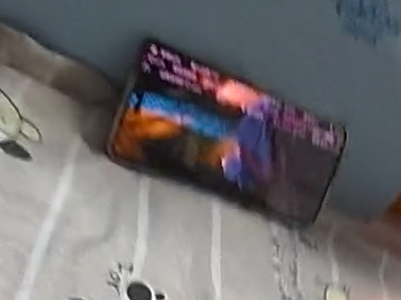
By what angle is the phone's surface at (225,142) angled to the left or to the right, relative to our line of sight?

Right by 28°.

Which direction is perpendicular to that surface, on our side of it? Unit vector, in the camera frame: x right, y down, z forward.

(0.44, 0.13, -0.89)

